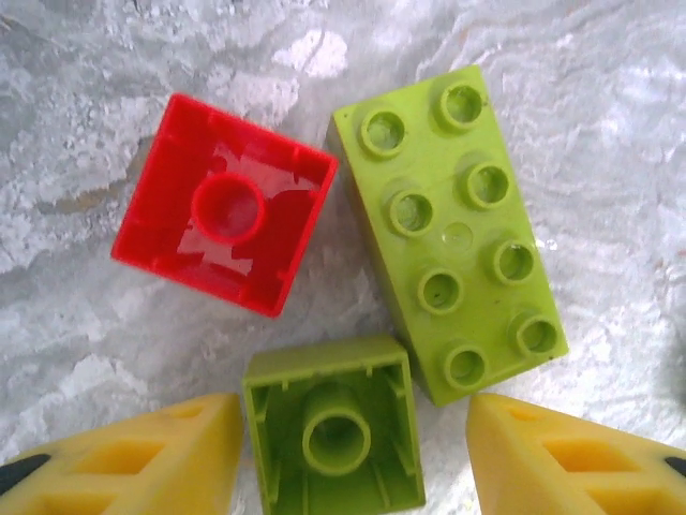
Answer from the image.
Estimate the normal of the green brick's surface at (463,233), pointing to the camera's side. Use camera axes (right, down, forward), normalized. [0.07, 0.07, -1.00]
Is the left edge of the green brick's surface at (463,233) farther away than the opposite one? no
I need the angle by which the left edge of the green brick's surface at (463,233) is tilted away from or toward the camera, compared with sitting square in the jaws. toward by 6 degrees
